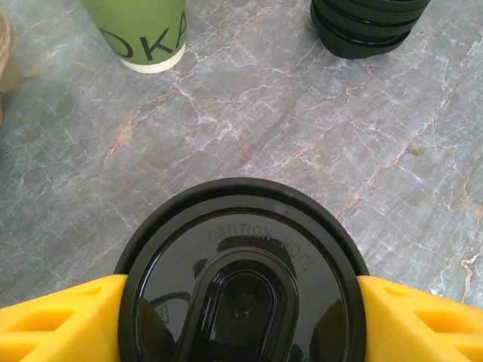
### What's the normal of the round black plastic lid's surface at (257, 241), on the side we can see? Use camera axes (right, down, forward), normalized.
(0.01, -0.31, -0.95)

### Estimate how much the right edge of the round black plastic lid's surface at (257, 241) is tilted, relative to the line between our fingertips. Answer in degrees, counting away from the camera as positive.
2

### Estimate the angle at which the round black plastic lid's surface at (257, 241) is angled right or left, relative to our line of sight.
right by 4°

